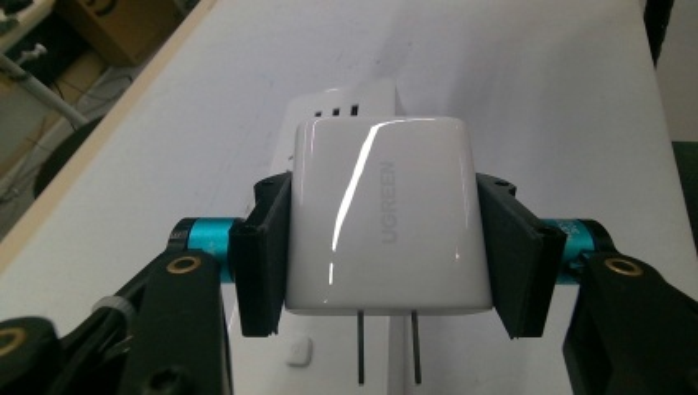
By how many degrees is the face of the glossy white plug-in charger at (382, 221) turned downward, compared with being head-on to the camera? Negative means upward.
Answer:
-14
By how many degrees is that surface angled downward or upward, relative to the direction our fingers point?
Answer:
Upward by 35°
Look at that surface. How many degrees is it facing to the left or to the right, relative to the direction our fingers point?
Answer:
To the left by 4°
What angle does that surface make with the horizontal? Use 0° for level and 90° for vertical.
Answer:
24°
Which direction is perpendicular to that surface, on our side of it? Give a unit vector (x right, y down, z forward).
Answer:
x=-0.06, y=-0.30, z=-0.95
